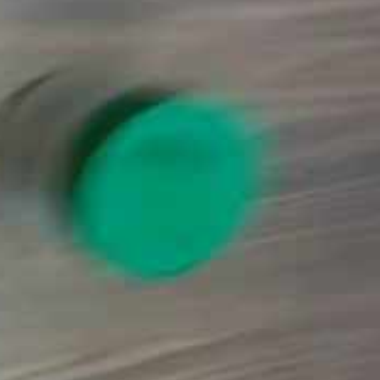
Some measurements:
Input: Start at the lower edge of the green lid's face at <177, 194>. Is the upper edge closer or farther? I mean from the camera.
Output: Closer
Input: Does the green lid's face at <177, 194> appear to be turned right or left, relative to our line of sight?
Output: Right
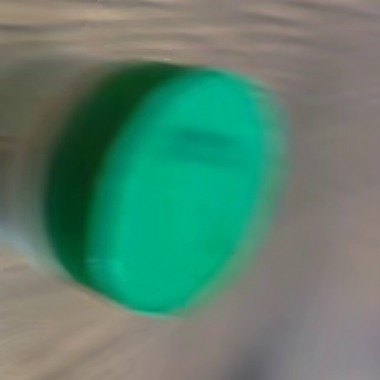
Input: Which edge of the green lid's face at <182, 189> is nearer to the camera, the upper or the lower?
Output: Upper
